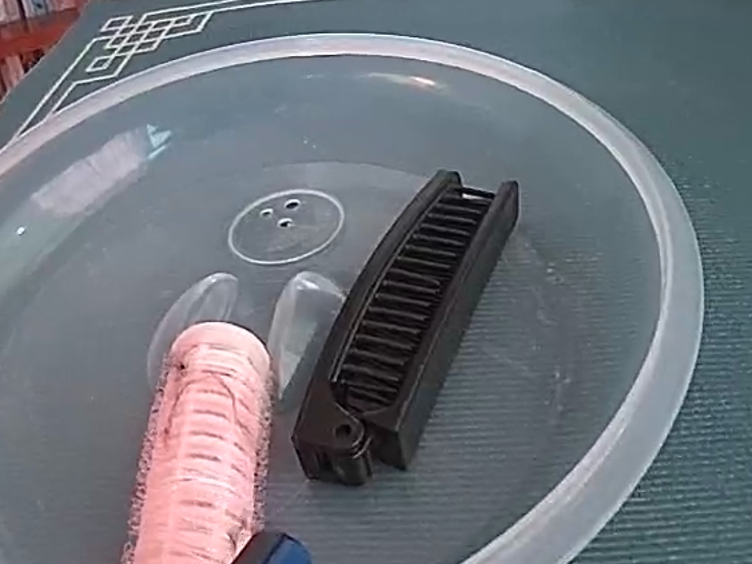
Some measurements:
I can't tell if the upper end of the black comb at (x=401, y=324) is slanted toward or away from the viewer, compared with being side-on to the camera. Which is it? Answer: away
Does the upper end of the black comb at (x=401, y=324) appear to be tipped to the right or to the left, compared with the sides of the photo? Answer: right
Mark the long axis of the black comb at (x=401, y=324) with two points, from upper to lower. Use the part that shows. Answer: (x=483, y=164) and (x=325, y=486)
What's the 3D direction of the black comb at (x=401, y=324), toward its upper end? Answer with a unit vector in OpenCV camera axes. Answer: [0.37, -0.66, 0.65]
